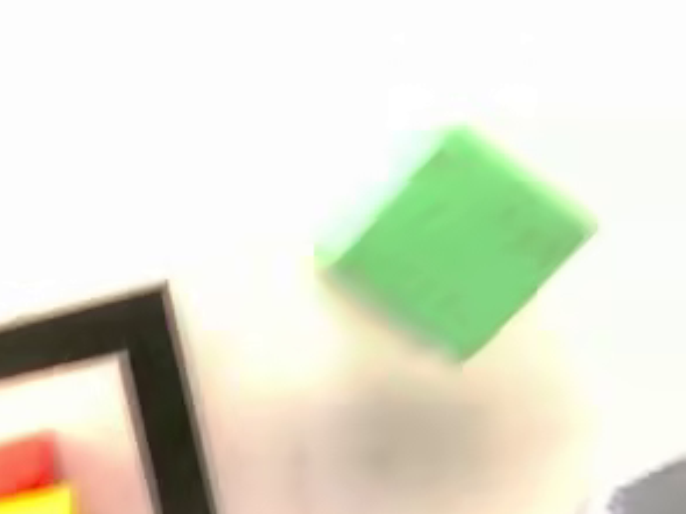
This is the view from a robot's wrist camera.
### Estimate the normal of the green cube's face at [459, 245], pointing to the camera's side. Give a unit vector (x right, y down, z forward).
[0.25, 0.17, -0.96]

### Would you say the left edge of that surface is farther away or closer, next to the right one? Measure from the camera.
Closer.

